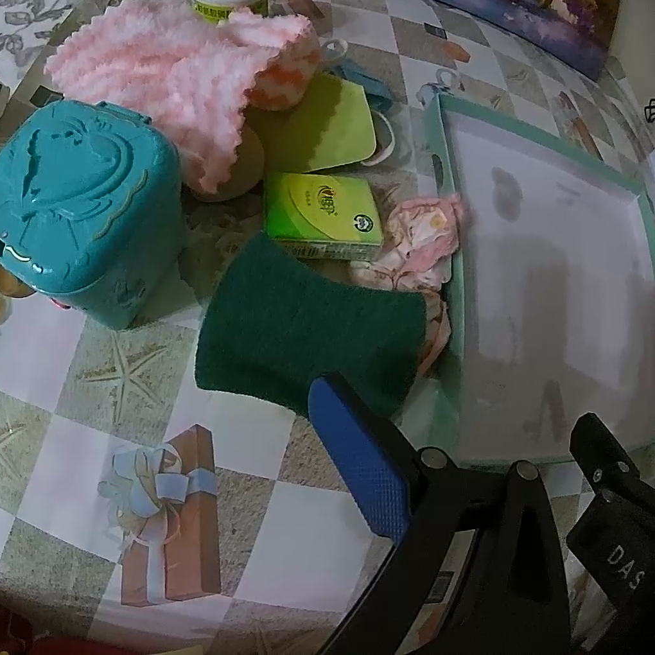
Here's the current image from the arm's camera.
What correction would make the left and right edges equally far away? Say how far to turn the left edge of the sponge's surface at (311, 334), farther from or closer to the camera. turn it farther from the camera by 1 degree
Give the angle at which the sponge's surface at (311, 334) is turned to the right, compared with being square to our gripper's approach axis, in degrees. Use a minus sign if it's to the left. -26
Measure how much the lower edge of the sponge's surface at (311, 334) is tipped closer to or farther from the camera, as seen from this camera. farther by 3 degrees
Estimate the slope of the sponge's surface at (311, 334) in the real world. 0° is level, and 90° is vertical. 18 degrees
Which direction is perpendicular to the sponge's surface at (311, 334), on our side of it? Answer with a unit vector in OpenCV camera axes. [0.06, 0.03, -1.00]
